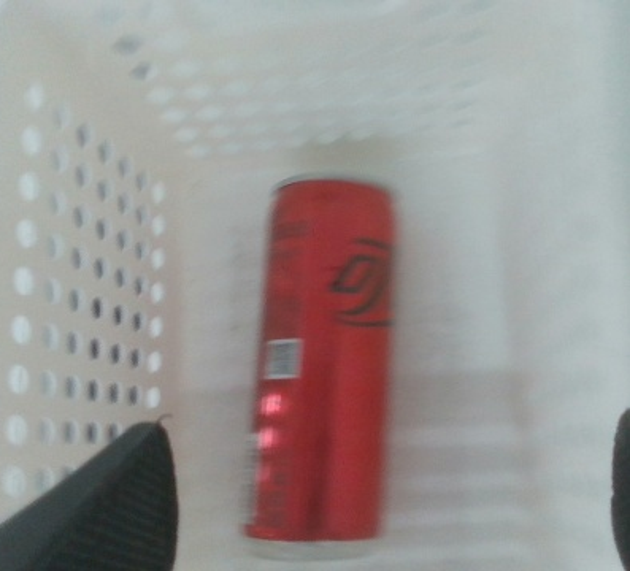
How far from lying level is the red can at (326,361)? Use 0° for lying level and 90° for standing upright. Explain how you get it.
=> Ends: upper (342,179); lower (309,556)
Axis, lower to upper (right, down, forward): [0.09, -0.98, 0.19]
Up: [-0.20, -0.18, -0.96]
Result: 1°.
